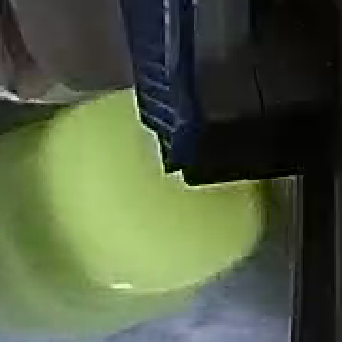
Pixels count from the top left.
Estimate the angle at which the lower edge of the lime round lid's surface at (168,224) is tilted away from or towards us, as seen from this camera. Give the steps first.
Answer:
Normal (right, down, forward): [0.49, -0.24, -0.84]
Result: 13° towards
